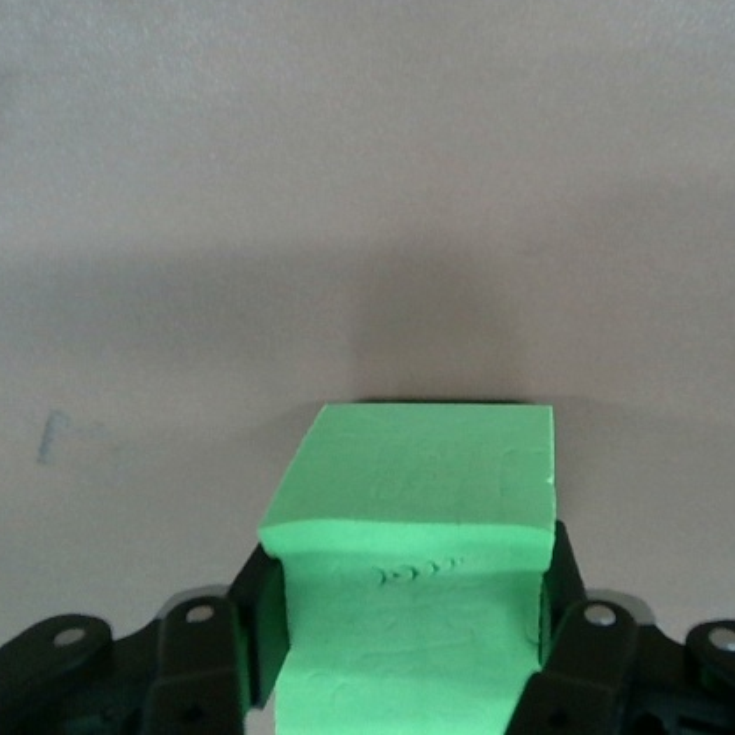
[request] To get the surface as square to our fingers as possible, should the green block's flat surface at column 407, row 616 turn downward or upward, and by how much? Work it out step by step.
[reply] Normal (right, down, forward): (-0.21, 0.27, -0.94)
Fingers: (0.13, -0.15, 0.98)
Result: turn it up by 7 degrees
